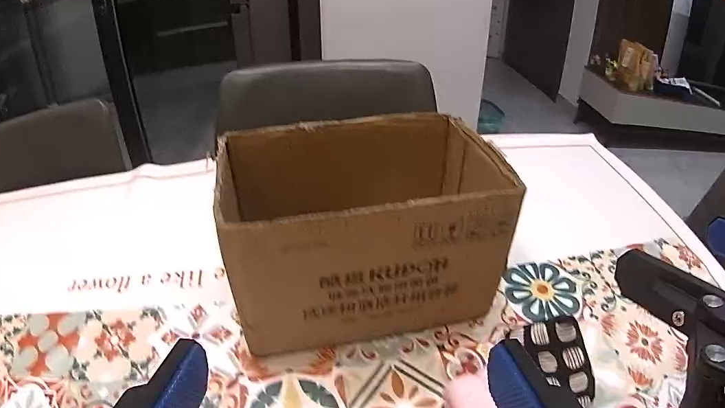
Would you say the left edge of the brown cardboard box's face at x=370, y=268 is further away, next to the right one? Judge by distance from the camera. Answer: Nope
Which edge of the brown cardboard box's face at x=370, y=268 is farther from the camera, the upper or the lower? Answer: Lower
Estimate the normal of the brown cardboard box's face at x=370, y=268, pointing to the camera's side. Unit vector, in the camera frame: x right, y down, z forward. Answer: [0.22, 0.58, -0.78]
